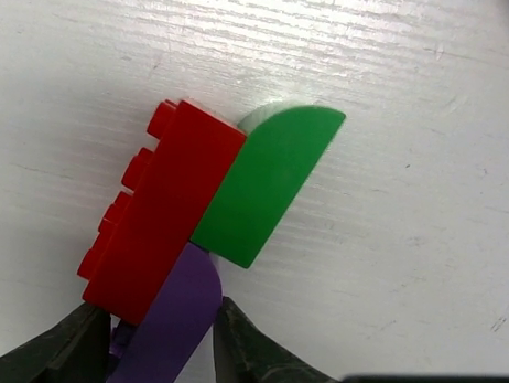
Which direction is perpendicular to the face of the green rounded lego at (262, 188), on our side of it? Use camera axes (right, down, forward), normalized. x=0.26, y=0.23, z=-0.94
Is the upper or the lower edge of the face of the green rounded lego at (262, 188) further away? Lower
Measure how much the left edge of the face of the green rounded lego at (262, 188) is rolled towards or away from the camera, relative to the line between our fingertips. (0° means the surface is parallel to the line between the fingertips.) 6 degrees towards
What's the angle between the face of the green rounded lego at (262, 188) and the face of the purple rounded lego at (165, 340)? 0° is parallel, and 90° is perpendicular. 3 degrees
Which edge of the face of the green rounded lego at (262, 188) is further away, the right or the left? Right
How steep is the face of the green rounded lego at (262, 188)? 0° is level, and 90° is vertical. 8 degrees
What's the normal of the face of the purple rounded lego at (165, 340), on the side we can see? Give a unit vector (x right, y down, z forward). x=0.21, y=0.27, z=-0.94
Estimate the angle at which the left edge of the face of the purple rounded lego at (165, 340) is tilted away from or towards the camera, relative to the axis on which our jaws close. 3 degrees towards
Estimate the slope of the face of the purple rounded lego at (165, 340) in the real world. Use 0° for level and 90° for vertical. 6 degrees
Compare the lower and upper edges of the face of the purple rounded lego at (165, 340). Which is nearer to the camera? Upper
